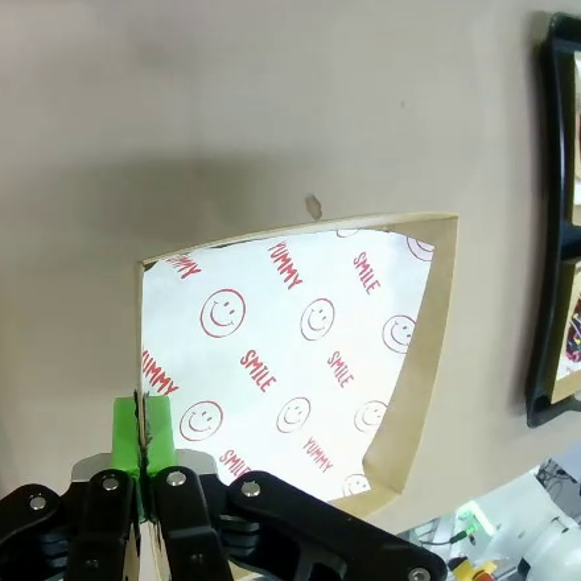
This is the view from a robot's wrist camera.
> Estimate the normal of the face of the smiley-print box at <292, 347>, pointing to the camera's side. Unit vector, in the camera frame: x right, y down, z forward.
x=0.49, y=0.30, z=-0.82
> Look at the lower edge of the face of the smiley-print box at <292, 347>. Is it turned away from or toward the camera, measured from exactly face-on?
away
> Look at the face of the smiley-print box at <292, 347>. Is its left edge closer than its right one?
yes
